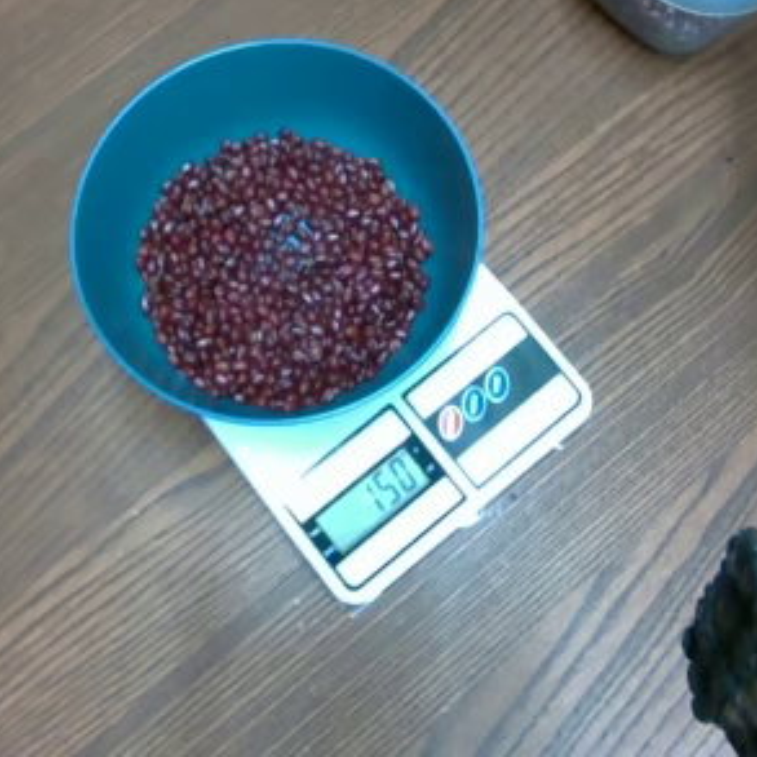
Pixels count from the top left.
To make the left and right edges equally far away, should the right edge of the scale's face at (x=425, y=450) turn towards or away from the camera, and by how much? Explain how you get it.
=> Normal (right, down, forward): [0.05, -0.14, -0.99]
Result: Turn it towards the camera by 6 degrees
